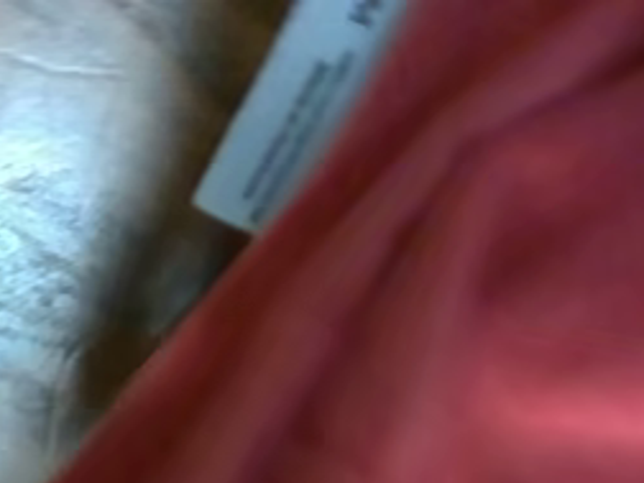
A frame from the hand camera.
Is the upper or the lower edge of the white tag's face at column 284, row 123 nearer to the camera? upper
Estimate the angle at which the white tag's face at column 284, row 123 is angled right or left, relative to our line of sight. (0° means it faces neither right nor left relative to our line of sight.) right by 3 degrees
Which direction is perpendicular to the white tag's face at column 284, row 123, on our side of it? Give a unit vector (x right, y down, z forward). x=0.08, y=0.35, z=-0.93
